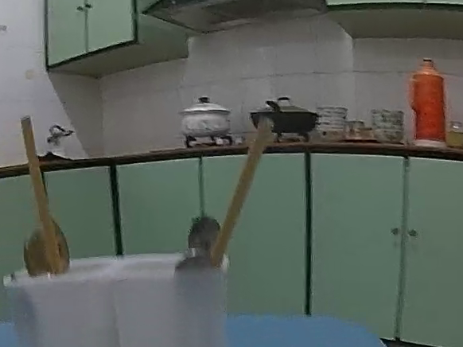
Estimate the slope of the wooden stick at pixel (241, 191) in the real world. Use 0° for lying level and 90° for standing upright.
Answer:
64°
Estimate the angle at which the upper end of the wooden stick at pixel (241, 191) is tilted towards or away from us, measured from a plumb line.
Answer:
towards by 16°
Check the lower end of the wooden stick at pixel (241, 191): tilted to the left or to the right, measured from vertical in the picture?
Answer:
left
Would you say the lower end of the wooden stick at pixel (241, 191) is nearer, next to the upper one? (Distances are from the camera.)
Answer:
no
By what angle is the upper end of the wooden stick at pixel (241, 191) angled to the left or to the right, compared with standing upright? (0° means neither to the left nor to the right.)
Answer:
right by 21°
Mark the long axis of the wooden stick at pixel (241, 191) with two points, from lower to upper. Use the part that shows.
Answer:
(213, 267) and (269, 116)
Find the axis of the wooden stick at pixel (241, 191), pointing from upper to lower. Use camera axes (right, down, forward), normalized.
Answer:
(-0.32, 0.91, 0.28)
